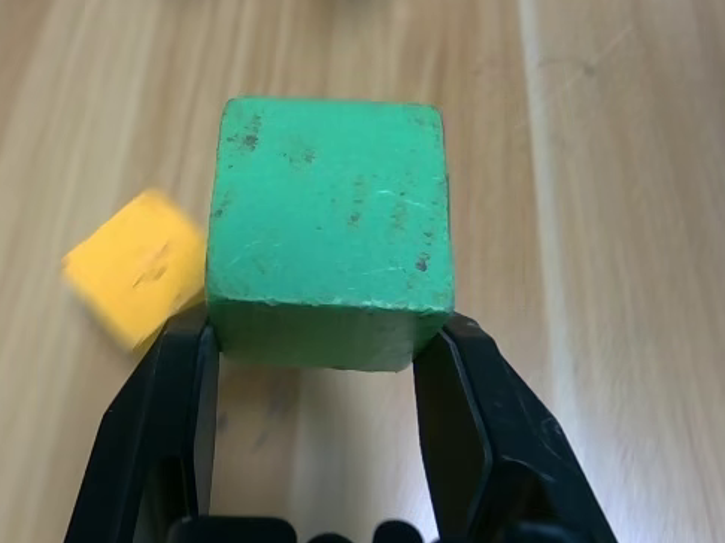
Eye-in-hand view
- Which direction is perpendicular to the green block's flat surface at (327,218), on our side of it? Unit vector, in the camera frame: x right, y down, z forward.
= (0.10, -0.37, -0.92)
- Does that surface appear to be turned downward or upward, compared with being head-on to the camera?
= Up
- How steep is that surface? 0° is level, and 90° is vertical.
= 7°
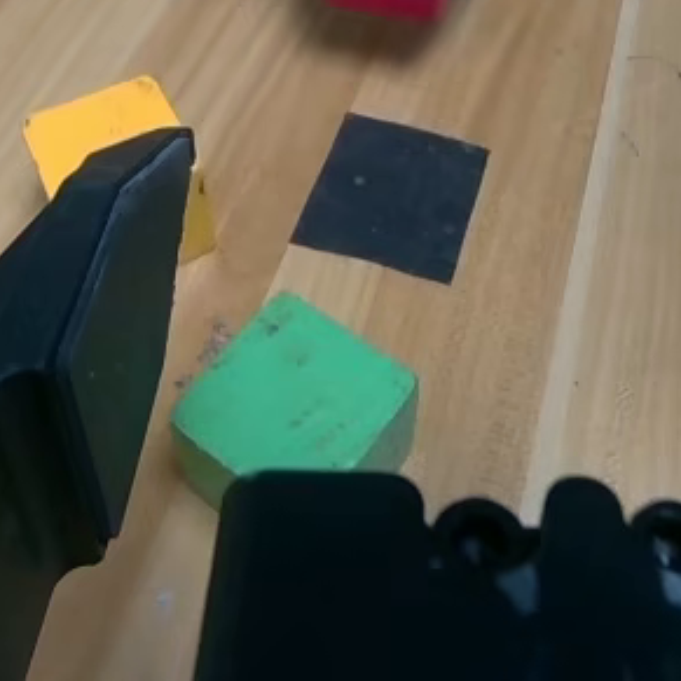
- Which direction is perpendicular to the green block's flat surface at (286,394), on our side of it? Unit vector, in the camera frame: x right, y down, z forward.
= (-0.04, -0.48, -0.88)
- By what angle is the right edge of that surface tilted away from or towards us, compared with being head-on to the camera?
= 6° towards
